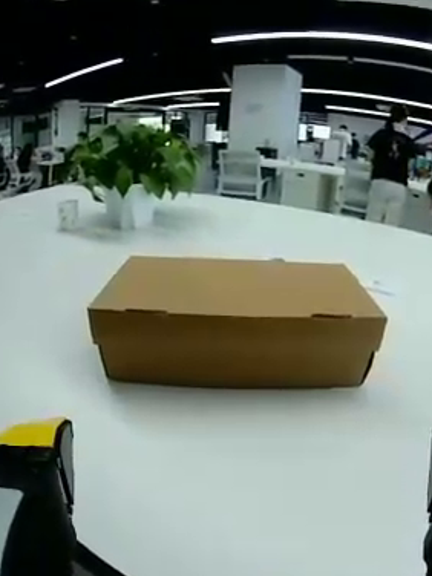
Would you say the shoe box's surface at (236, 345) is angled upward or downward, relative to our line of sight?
down
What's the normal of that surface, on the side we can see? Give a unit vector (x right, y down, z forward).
x=-0.05, y=0.46, z=-0.88
